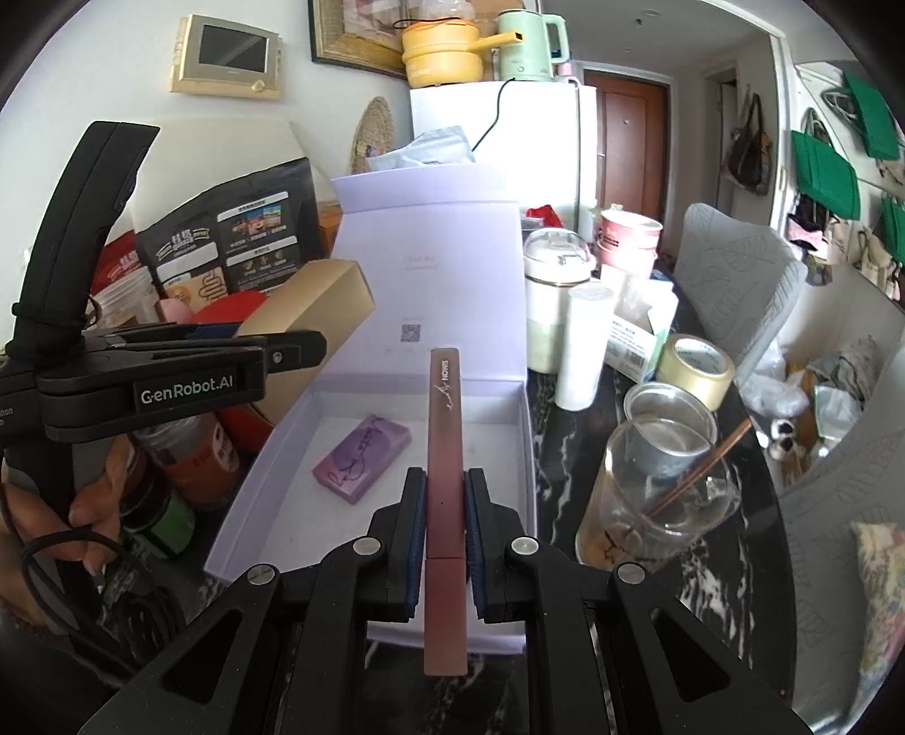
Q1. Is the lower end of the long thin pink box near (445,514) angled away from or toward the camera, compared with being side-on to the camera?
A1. Toward.

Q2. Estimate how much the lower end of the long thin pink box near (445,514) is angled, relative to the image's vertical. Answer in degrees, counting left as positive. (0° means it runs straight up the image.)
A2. -1

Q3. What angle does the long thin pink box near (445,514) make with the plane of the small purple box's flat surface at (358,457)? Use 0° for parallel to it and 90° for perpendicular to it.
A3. 12 degrees.

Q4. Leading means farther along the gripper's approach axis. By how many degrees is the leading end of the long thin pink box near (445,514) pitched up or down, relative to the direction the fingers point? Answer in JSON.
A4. {"direction": "up", "degrees": 38}

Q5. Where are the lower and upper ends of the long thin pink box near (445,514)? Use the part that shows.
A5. (447,677) and (444,348)

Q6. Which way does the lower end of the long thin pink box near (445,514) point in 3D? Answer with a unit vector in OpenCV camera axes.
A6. (0.02, 0.76, -0.65)

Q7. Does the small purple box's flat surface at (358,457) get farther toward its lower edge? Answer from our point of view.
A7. Nope.

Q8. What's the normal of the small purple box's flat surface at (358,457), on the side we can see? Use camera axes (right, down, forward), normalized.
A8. (-0.05, -0.79, -0.61)

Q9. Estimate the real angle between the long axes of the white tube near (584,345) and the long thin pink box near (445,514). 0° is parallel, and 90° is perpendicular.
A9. 75 degrees.

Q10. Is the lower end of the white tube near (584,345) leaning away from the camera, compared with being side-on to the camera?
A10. Yep.

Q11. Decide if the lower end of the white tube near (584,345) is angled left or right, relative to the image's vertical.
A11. Left.

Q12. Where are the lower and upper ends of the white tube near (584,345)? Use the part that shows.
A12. (571,411) and (594,279)

